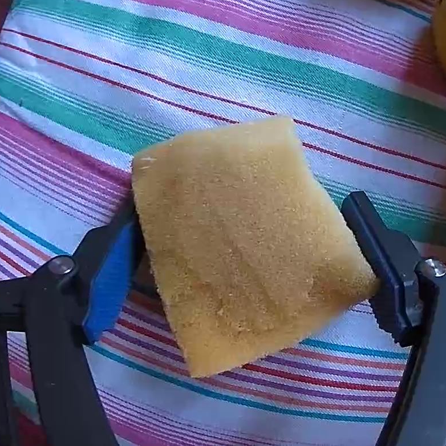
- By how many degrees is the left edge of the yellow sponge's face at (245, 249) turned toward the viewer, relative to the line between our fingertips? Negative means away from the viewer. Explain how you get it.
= Normal (right, down, forward): (-0.21, -0.09, -0.97)
Line between the fingertips: (1.00, 0.01, -0.06)
Result: -9
